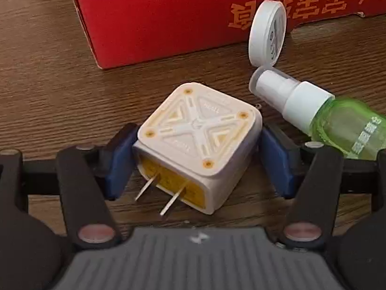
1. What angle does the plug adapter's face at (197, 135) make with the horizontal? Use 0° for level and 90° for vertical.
0 degrees
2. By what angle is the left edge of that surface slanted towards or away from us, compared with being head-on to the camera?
6 degrees away from us
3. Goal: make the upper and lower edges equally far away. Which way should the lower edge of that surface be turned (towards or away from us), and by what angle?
Turn it 37 degrees away from us
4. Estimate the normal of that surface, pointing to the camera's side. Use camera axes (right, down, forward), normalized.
(-0.09, -0.58, -0.81)
